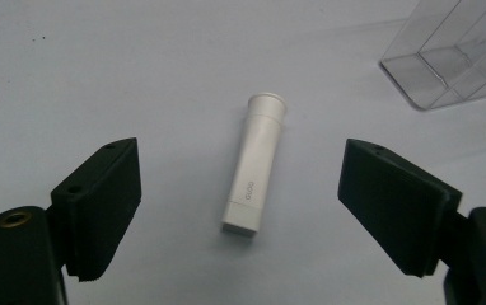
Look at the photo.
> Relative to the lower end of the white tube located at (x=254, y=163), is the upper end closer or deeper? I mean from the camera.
deeper
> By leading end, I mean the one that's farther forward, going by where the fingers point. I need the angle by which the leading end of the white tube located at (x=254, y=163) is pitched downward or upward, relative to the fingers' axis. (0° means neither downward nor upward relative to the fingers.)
upward by 44°
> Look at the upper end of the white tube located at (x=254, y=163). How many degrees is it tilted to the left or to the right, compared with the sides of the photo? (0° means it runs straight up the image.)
to the right by 12°
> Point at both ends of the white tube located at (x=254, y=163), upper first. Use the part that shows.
(x=269, y=93) and (x=239, y=233)
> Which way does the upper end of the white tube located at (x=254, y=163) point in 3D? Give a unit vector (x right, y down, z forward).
x=0.21, y=-0.86, z=0.47
